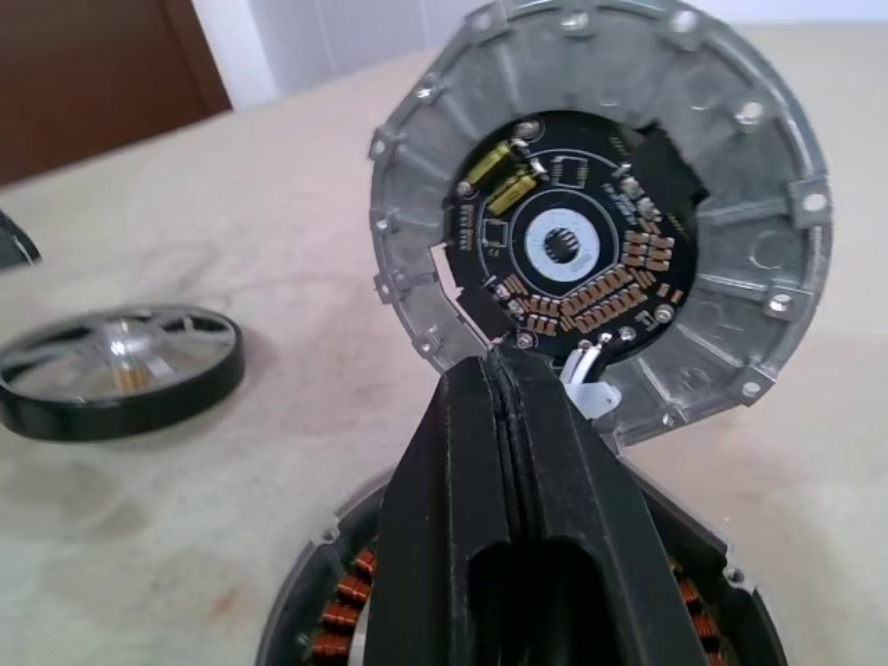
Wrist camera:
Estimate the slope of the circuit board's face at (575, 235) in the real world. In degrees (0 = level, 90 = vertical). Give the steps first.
Normal (right, down, forward): x=-0.45, y=0.41, z=-0.80
Up: x=-0.13, y=-0.78, z=-0.62
Result: 76 deg.
